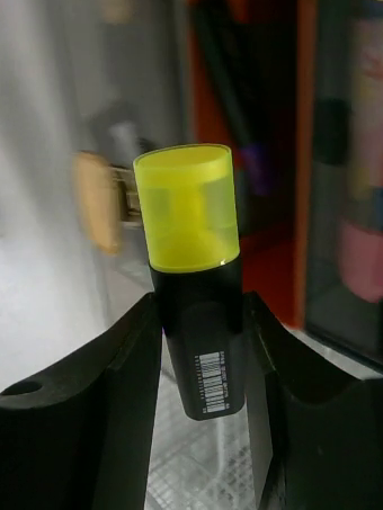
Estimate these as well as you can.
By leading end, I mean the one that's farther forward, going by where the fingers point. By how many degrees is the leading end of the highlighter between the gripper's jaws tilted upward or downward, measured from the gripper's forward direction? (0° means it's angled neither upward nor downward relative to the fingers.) Up by 66°
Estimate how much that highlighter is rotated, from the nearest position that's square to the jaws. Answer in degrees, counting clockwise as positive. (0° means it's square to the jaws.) -6
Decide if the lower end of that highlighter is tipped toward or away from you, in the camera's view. Away
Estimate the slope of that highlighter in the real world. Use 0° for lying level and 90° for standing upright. 2°
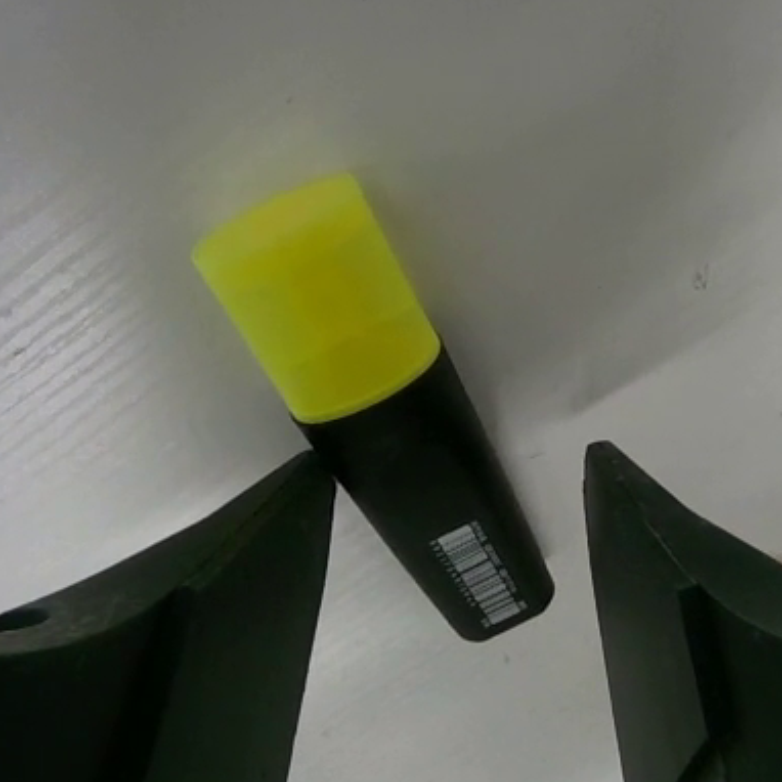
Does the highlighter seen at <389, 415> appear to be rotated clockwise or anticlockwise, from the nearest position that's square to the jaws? Anticlockwise
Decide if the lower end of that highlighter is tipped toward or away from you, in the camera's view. Away
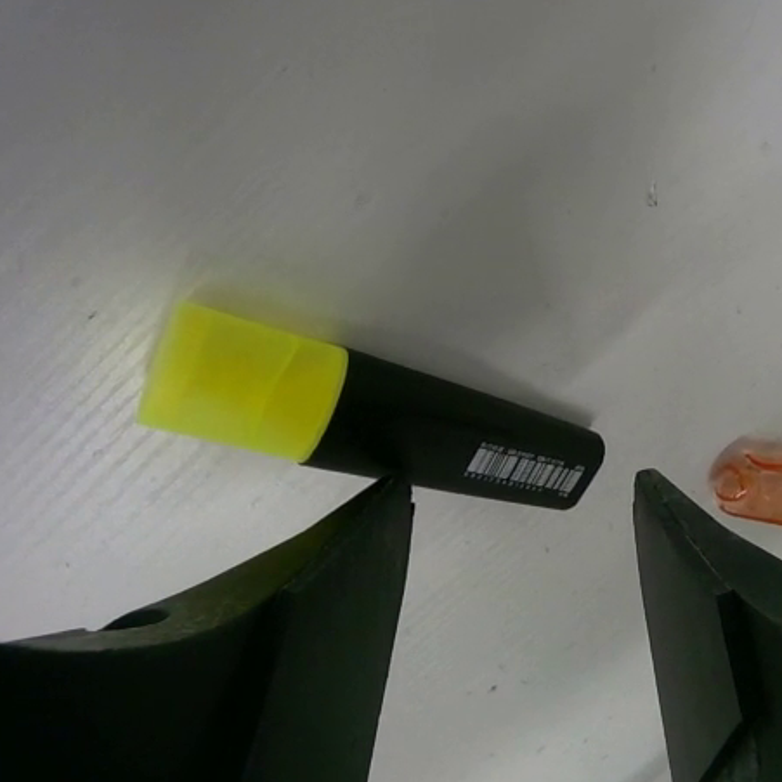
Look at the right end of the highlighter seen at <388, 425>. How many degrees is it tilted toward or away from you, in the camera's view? Away by 25°
